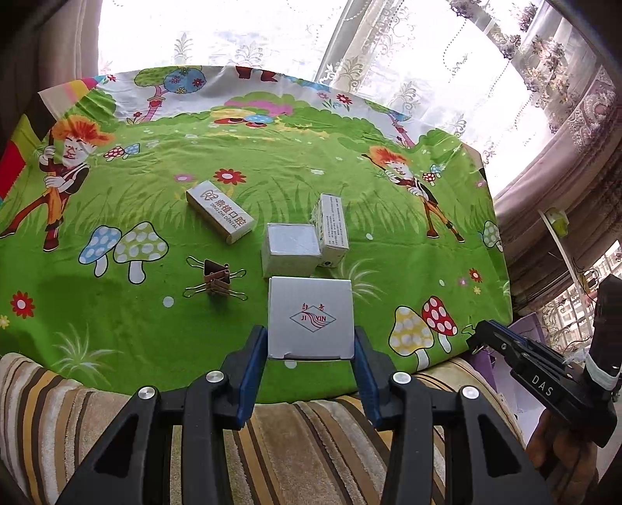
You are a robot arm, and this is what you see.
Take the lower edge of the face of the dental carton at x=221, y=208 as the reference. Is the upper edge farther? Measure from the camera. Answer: Yes
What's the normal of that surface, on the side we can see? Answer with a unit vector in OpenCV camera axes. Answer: (0.30, -0.56, -0.77)
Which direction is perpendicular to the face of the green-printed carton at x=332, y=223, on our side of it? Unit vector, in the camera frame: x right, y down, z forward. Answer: (0.25, -0.57, -0.79)
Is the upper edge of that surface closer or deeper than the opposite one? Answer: Deeper
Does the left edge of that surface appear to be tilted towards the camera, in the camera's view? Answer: Yes
